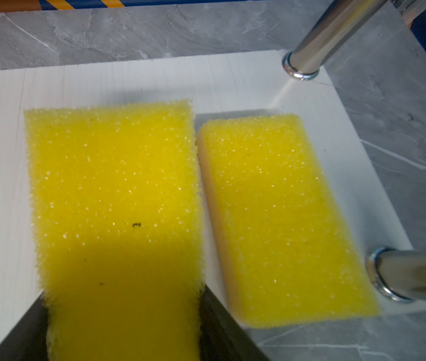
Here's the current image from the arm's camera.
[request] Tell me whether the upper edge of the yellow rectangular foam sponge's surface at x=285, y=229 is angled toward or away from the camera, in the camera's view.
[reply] Away.
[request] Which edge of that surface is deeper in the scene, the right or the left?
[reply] Right.
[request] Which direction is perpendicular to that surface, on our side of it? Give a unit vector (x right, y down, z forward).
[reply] [0.34, -0.32, -0.89]
